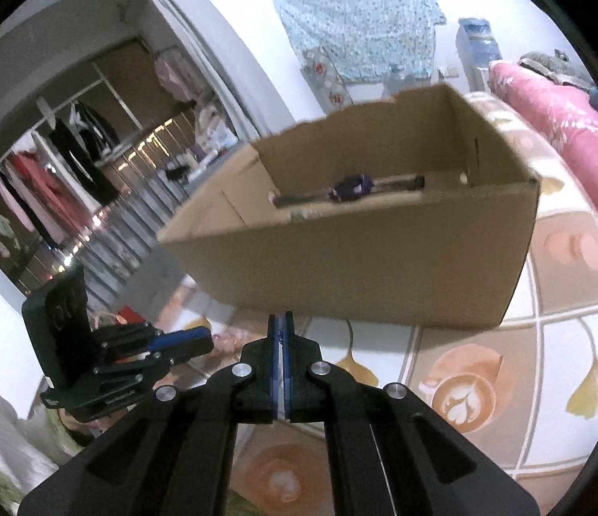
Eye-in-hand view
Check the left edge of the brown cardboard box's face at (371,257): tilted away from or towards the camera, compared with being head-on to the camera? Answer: away
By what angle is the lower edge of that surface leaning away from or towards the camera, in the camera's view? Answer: away by 52°
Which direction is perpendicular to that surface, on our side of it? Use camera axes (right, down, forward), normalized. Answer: x=-0.33, y=0.78, z=-0.53
